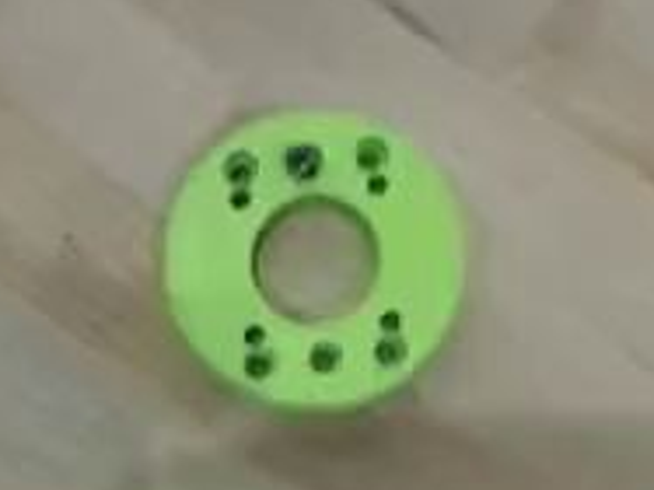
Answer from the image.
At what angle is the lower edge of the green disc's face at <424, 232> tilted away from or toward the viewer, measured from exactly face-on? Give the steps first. Normal (right, down, forward): x=0.07, y=-0.15, z=-0.99
Result: Toward by 9 deg.
